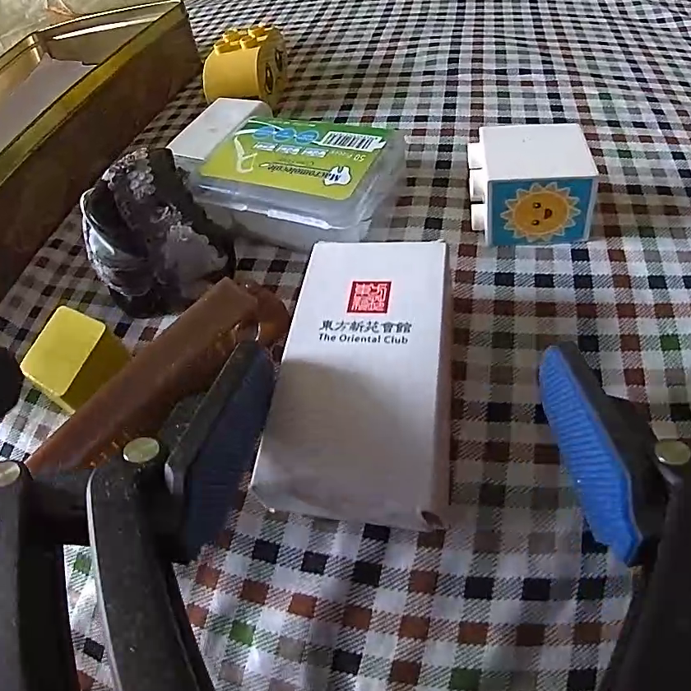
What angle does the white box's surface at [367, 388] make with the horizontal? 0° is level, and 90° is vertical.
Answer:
2 deg.
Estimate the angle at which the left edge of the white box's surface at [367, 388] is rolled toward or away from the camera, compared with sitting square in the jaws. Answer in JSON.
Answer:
{"direction": "away", "degrees": 7}
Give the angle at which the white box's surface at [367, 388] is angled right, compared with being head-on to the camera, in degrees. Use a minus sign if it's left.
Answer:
-11
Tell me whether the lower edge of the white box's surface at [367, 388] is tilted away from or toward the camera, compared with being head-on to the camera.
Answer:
Toward.
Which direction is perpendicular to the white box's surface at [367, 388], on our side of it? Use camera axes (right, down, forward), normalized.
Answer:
[-0.21, -0.50, -0.84]
